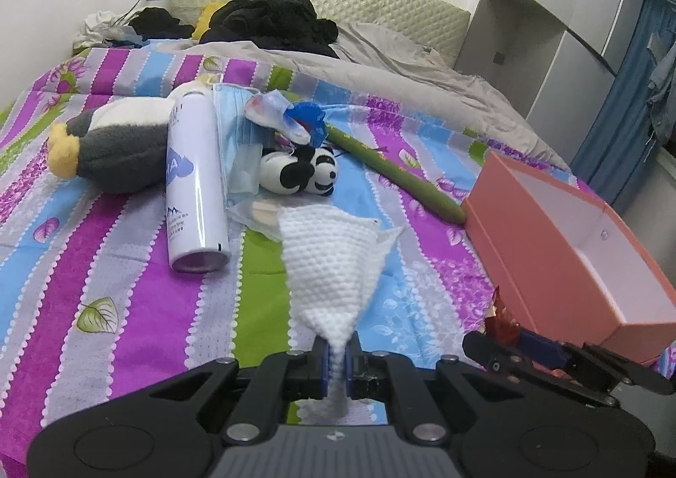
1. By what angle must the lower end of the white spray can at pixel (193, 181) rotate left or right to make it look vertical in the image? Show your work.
Ends: lower (199, 272); upper (194, 90)
Result: Turn it 1 degree left
